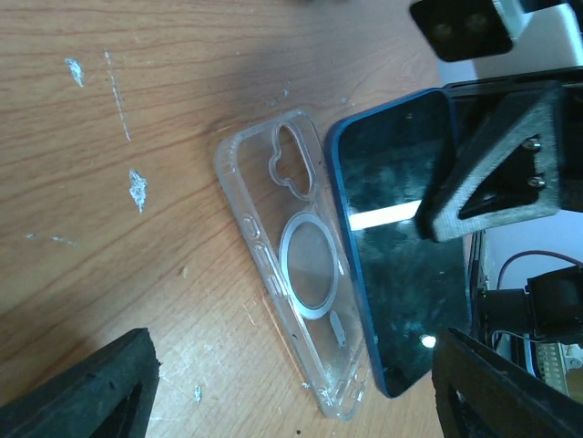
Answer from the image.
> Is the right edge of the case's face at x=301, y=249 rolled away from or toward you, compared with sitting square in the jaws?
away
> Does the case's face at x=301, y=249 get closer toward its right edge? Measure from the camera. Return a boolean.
false
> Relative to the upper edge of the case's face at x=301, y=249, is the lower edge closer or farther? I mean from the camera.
closer
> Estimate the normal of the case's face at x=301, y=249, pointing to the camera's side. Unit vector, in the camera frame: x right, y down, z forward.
(0.81, -0.17, -0.56)
